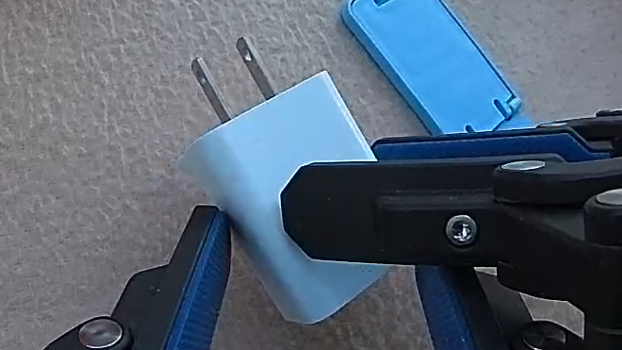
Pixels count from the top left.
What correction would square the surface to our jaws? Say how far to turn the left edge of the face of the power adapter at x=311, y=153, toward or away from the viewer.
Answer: Turn it away from the viewer by 21°
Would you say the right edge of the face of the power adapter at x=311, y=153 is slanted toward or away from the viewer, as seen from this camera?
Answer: Away from the viewer
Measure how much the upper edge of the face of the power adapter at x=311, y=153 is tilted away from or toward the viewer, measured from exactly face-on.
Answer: Away from the viewer by 11°
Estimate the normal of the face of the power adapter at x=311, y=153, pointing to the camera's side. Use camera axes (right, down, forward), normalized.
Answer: (0.35, -0.15, -0.93)
